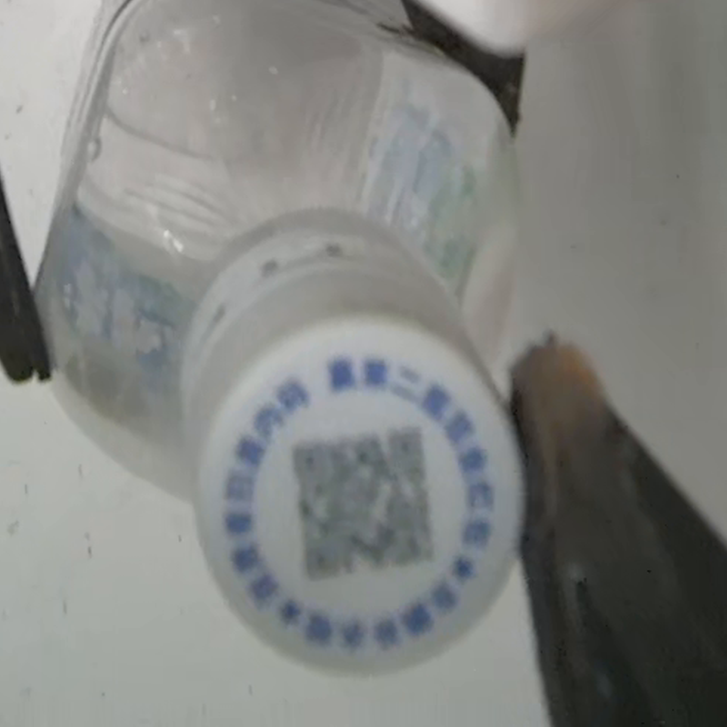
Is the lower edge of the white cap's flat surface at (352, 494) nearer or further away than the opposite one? Further away
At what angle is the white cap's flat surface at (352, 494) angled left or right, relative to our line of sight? 11 deg right
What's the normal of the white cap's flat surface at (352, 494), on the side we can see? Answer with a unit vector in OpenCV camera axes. (0.17, 0.52, -0.84)
